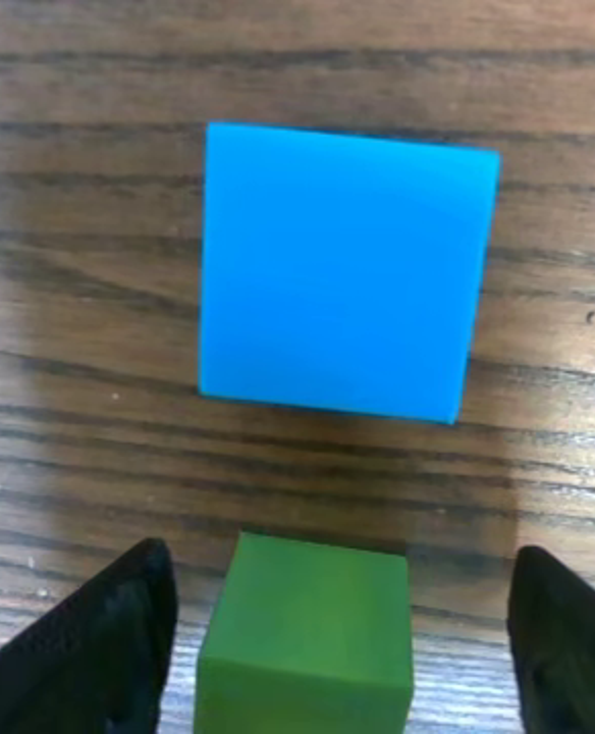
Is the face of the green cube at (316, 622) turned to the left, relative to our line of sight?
No
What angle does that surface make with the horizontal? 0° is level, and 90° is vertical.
89°
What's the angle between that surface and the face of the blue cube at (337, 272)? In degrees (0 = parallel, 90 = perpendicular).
88°
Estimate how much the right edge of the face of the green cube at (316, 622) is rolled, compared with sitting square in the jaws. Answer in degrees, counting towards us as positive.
-7
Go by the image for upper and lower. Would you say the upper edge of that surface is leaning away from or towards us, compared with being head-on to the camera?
Away
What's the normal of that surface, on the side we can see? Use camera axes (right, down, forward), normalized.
(0.12, -0.94, -0.33)
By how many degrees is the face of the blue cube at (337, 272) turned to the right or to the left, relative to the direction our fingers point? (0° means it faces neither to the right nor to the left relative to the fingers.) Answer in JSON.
{"direction": "left", "degrees": 3}
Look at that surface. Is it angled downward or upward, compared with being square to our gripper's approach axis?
Up
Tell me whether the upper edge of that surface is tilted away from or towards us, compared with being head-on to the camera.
Towards
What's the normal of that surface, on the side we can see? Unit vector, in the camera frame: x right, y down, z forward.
(-0.12, 0.28, -0.95)
